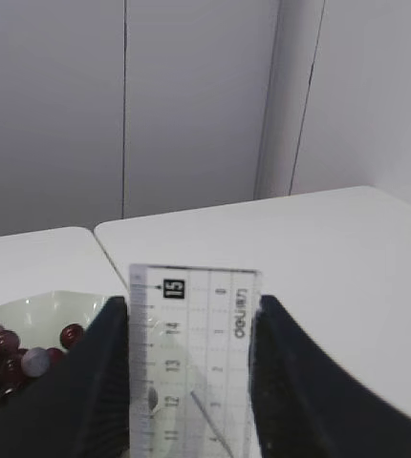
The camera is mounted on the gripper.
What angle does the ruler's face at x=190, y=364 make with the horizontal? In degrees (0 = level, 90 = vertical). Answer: 80 degrees
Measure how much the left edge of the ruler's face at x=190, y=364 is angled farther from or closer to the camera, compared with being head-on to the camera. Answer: 3 degrees farther
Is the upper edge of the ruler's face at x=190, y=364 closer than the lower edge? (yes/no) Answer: Yes
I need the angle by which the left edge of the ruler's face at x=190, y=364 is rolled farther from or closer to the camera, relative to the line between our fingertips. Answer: 4 degrees farther
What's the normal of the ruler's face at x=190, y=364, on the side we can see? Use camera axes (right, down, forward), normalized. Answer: x=-0.02, y=0.28, z=-0.96
